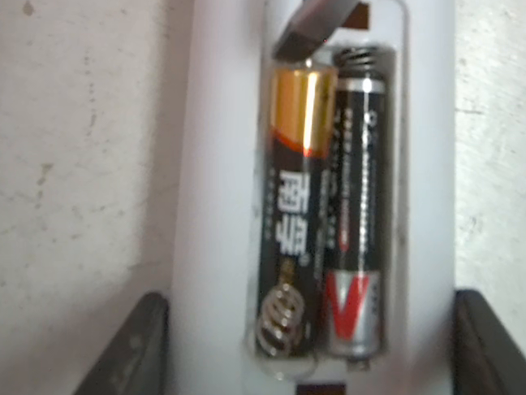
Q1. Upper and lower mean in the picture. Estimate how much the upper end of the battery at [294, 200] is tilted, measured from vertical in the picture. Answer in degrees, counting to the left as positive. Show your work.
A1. Ends: upper [303, 63]; lower [284, 358]
Result: -4

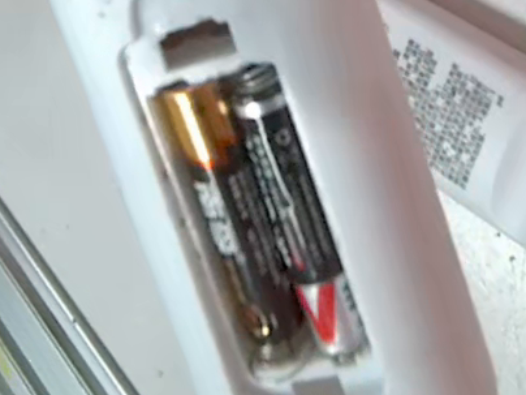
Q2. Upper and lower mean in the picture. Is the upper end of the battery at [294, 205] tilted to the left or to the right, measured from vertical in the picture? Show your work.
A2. Ends: upper [248, 66]; lower [345, 358]
Result: left

